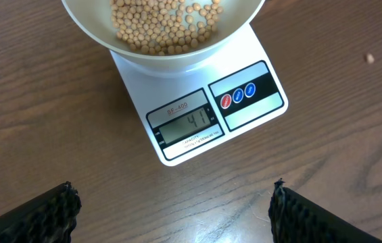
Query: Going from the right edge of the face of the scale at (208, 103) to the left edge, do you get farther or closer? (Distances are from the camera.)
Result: Closer.
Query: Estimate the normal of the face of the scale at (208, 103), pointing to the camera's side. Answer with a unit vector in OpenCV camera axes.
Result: x=0.09, y=-0.05, z=-0.99
